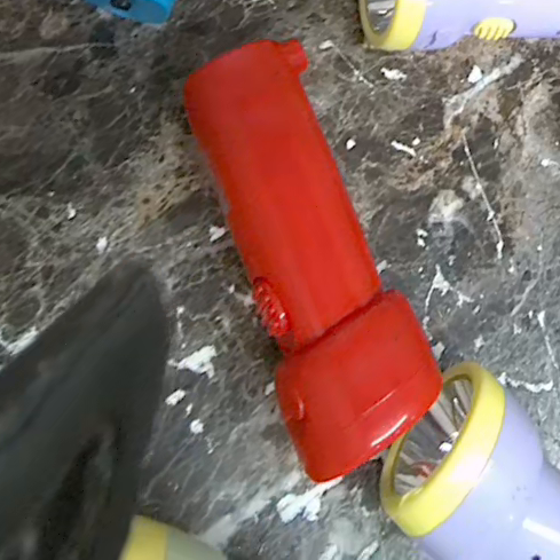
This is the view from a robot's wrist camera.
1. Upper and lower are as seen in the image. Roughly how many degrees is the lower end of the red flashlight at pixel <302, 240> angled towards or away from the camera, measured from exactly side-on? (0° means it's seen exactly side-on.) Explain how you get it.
Ends: lower <380, 453>; upper <232, 50>
Axis, upper to lower (right, down, forward): [0.42, 0.91, -0.02]
Result: Towards by 3°.
